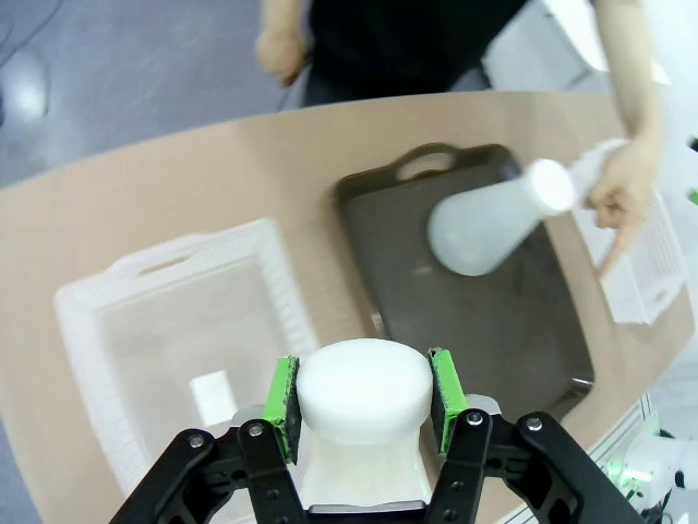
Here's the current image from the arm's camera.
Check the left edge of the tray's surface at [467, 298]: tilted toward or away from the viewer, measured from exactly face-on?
Toward
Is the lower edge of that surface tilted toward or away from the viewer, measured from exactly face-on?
Toward
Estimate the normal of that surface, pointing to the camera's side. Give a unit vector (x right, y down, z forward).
[0.28, -0.21, -0.93]
